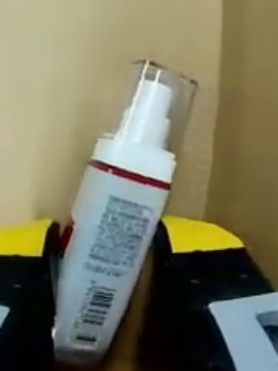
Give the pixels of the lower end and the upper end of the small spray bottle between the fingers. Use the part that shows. 64,361 and 165,66
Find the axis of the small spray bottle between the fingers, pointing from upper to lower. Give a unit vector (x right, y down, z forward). [-0.30, 0.95, -0.05]
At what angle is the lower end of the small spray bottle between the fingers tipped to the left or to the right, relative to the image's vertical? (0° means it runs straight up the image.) left by 19°
